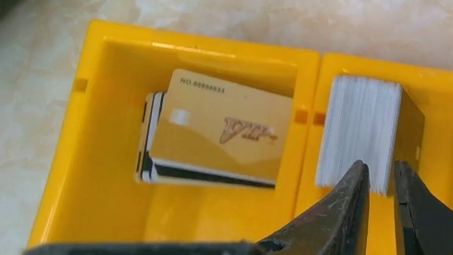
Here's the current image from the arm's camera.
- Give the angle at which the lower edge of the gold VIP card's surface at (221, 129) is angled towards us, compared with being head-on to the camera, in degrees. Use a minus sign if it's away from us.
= 3
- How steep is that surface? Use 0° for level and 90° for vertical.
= 18 deg
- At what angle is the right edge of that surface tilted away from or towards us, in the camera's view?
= towards by 3 deg
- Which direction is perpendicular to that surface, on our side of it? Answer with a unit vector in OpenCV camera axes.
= x=-0.05, y=-0.05, z=-1.00
